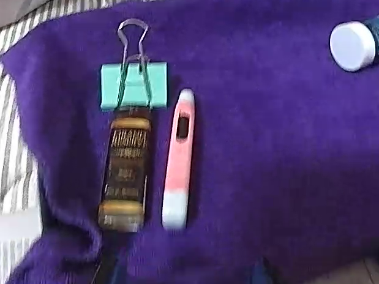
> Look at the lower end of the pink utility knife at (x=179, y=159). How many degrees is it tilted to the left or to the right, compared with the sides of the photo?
to the left by 6 degrees
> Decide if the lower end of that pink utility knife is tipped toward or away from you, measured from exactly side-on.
toward me
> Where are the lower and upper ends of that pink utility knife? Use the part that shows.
(x=172, y=229) and (x=187, y=89)
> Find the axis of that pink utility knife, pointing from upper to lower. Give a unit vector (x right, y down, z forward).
[-0.07, 0.76, -0.65]
